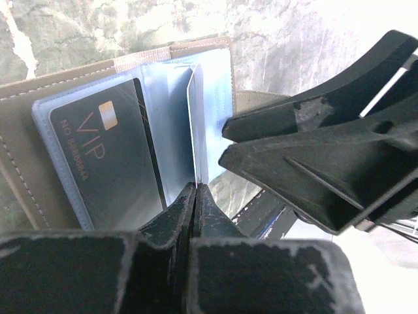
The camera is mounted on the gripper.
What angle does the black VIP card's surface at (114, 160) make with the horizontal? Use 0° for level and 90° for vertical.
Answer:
6°
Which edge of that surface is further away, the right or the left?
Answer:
the right edge
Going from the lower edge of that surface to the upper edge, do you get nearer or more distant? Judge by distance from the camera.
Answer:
nearer
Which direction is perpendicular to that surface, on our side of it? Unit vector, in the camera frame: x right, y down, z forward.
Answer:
[0.83, 0.14, -0.55]
